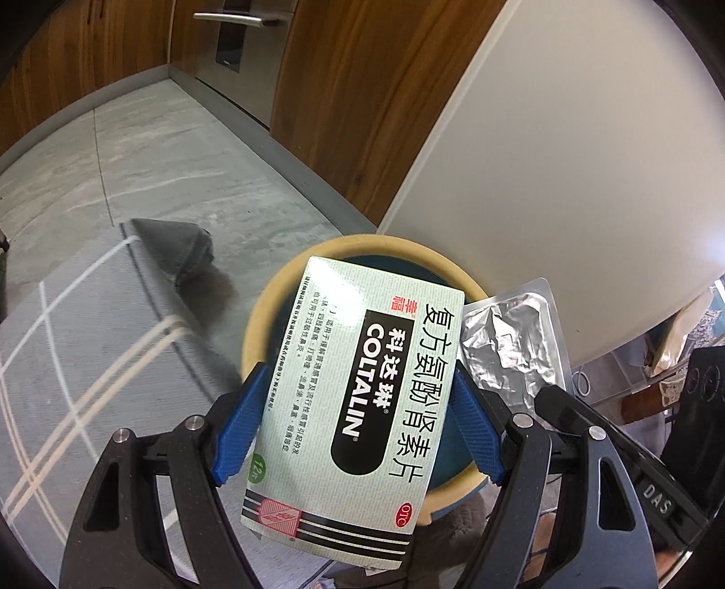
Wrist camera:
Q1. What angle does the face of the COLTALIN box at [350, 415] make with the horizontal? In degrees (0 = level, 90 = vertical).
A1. 17°.

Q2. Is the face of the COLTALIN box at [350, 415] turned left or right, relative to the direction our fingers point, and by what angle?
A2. 0°.

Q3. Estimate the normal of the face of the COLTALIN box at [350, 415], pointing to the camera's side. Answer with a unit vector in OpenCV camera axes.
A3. [0.03, -0.42, -0.91]

